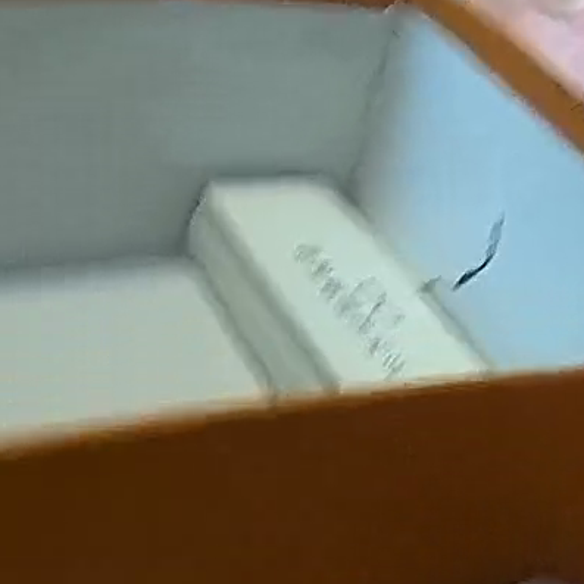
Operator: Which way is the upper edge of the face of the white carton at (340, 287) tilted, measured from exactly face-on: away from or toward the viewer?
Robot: Away
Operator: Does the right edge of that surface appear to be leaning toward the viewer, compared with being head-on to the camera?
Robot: No
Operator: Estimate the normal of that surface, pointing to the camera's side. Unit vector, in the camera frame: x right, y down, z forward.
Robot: x=0.20, y=-0.82, z=-0.54
